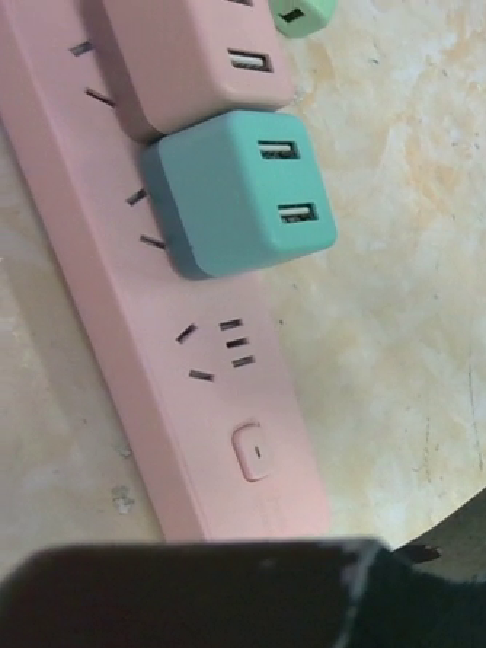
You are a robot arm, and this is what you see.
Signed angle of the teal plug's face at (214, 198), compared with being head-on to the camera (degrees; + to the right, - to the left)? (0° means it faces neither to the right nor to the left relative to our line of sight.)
-52
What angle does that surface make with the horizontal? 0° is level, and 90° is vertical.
85°
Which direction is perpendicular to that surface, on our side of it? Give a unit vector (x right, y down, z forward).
[-0.76, 0.22, -0.61]
